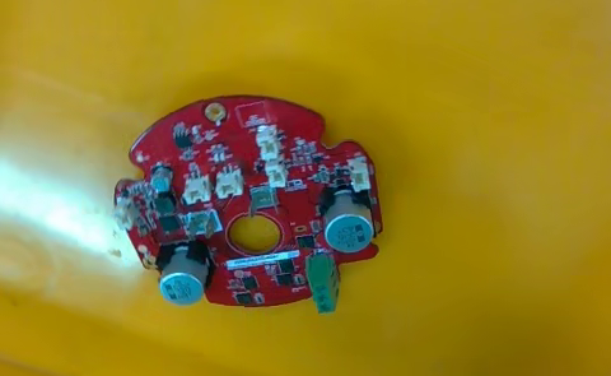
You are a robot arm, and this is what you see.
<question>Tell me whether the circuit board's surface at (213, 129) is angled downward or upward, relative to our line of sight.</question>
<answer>Down</answer>
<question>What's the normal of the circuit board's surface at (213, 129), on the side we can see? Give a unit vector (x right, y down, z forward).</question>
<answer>[0.03, 0.52, -0.85]</answer>
